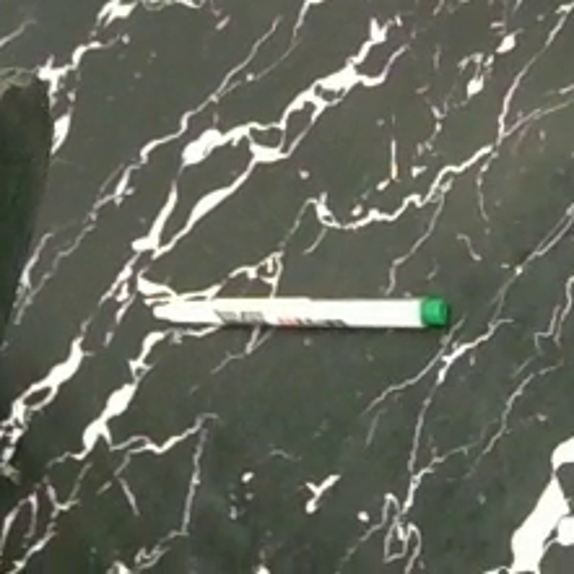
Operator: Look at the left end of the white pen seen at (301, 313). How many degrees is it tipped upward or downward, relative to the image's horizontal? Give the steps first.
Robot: Ends: left (151, 310); right (448, 315)
Result: 1° up.
